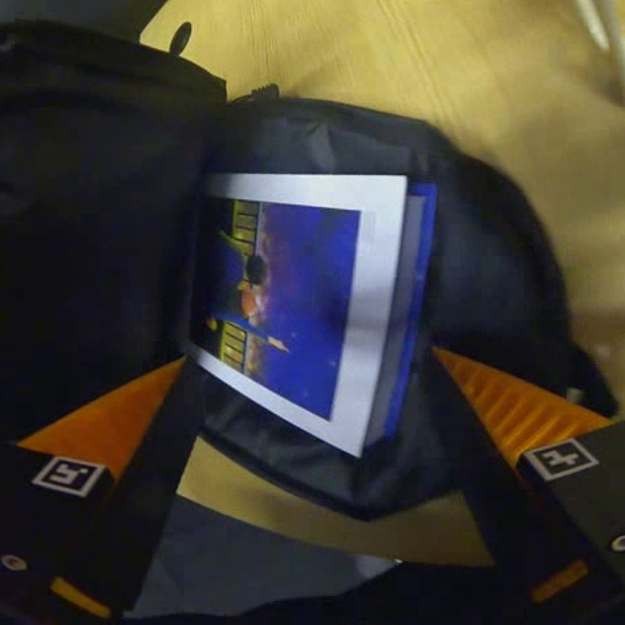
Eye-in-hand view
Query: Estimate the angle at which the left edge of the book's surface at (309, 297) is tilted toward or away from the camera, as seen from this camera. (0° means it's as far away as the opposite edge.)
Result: 43 deg away from the camera
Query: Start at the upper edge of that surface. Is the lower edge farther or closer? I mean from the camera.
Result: farther
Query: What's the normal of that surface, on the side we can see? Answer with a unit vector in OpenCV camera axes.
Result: x=-0.67, y=0.19, z=-0.72
